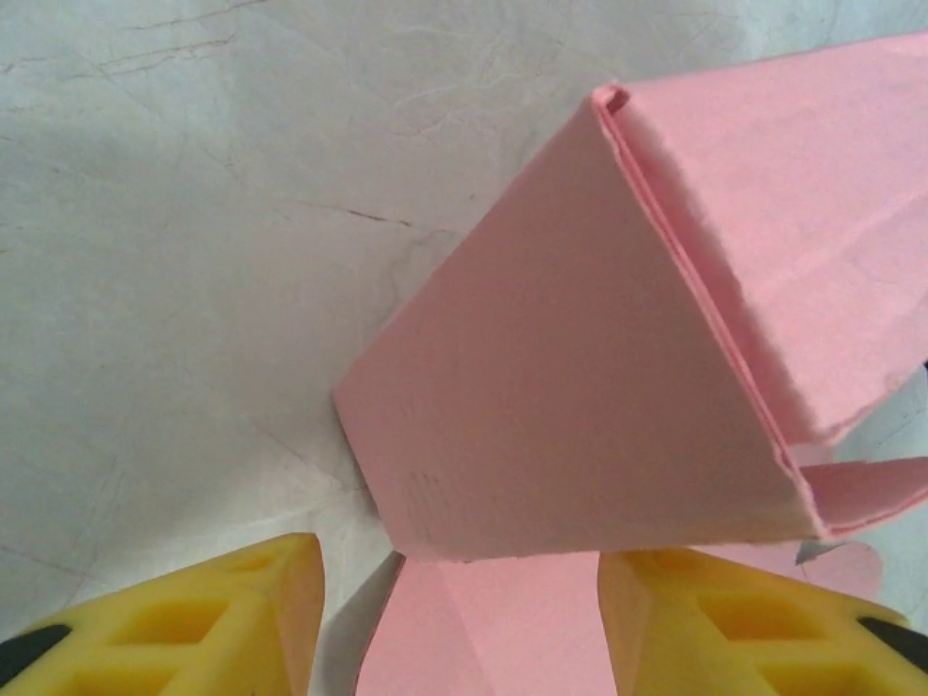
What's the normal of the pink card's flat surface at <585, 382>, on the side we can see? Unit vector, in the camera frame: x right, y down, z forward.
(-0.76, 0.29, -0.58)

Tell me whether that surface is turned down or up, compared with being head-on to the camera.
Down

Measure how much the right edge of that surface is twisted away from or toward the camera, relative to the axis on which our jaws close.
51 degrees toward

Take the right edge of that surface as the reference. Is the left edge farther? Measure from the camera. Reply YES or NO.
YES

